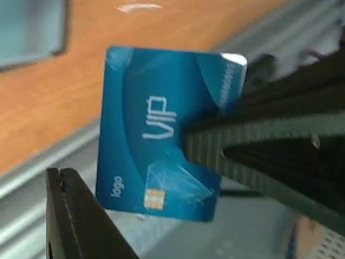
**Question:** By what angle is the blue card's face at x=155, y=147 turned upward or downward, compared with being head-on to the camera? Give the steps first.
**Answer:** Normal (right, down, forward): x=0.14, y=0.47, z=-0.87
Result: Downward by 30 deg

